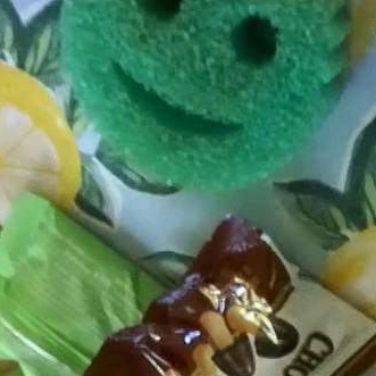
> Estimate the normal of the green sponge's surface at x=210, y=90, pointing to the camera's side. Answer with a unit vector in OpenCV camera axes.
x=-0.26, y=0.27, z=-0.93
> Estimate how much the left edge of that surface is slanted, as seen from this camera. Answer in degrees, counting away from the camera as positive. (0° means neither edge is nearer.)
14
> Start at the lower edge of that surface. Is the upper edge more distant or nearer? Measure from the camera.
nearer
